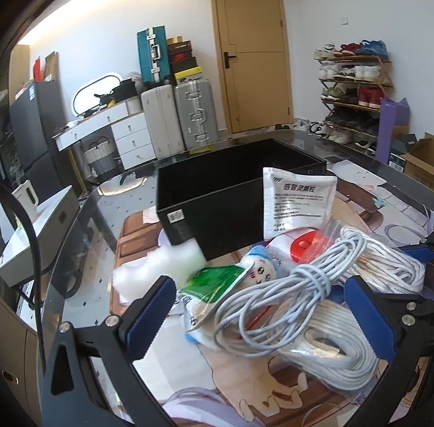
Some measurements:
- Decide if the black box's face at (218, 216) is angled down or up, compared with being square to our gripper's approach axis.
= Down.
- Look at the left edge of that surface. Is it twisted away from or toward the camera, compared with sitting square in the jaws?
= Toward.
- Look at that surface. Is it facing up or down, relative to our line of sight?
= Down.
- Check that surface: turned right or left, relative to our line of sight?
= Right.
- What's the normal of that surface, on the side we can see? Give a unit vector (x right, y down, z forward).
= (0.26, 0.50, -0.83)
